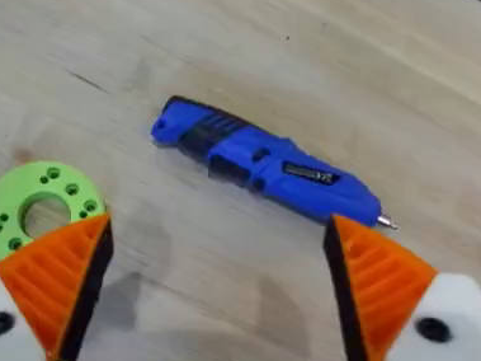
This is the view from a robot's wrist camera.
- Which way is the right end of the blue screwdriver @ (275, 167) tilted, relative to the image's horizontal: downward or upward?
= down
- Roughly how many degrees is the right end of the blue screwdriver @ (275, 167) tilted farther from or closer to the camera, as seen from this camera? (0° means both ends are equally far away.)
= 8° farther
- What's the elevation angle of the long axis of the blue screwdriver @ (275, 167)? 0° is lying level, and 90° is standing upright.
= 3°
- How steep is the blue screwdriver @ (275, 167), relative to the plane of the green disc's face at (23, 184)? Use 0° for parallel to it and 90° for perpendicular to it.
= 2°
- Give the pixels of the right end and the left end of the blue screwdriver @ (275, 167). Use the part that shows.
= (397, 225) and (159, 111)
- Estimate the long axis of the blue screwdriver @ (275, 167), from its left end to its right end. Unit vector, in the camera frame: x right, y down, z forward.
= [0.90, 0.43, 0.08]
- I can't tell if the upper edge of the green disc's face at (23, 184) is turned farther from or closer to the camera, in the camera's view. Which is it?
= farther
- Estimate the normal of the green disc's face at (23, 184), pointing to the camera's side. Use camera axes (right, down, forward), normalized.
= [0.27, -0.31, -0.91]
